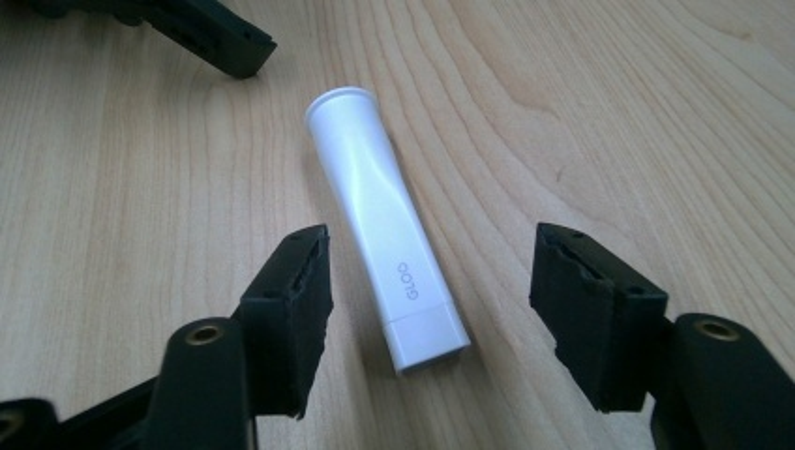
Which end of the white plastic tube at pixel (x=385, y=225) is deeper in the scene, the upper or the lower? Upper.
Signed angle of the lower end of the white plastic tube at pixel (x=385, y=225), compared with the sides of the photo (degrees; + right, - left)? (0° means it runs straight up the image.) 22
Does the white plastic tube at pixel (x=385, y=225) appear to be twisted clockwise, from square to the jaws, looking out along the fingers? No.
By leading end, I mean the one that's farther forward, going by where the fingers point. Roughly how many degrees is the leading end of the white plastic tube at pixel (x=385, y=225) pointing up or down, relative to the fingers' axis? 47 deg up.
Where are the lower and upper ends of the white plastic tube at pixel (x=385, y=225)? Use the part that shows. (x=439, y=358) and (x=331, y=91)
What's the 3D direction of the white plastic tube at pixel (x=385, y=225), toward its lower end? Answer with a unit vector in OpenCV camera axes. (0.35, 0.85, -0.40)
